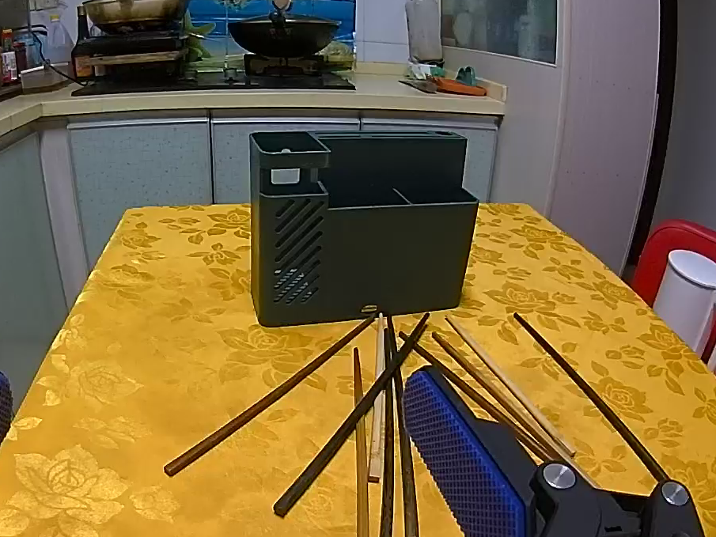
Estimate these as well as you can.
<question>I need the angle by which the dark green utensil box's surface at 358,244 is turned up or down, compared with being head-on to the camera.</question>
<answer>down by 27 degrees</answer>
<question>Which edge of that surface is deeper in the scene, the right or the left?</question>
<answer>the right edge</answer>
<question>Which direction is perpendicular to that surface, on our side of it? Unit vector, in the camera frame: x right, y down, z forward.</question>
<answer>[0.30, 0.48, -0.83]</answer>
